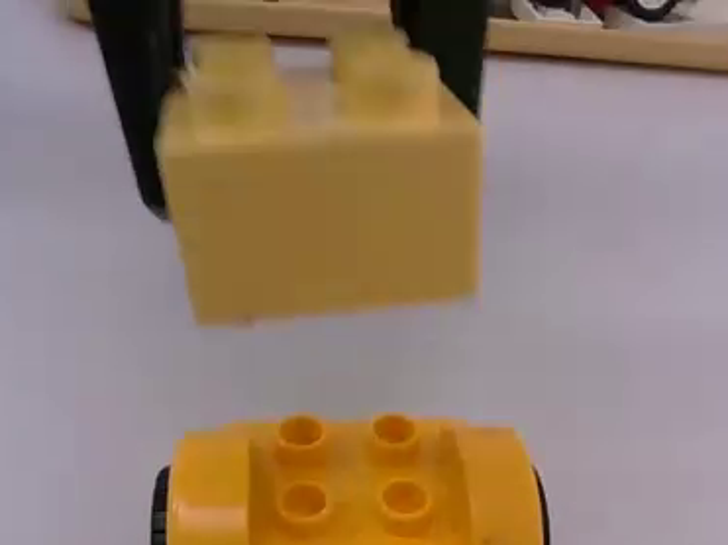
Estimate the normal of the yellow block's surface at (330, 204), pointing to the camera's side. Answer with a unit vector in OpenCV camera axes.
(0.16, 0.40, -0.90)
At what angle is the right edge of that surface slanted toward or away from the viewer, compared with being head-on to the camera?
Away by 7 degrees
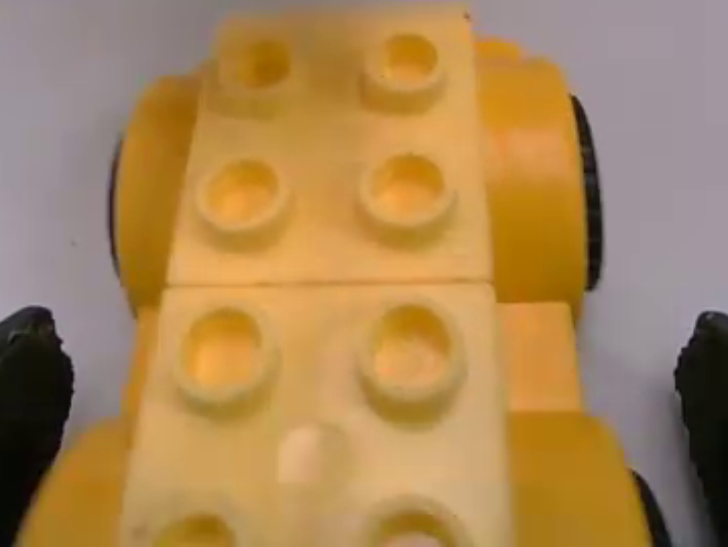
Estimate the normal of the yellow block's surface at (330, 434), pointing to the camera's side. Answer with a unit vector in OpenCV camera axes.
(-0.04, -0.46, -0.89)
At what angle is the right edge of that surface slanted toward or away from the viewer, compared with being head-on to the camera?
Toward by 5 degrees
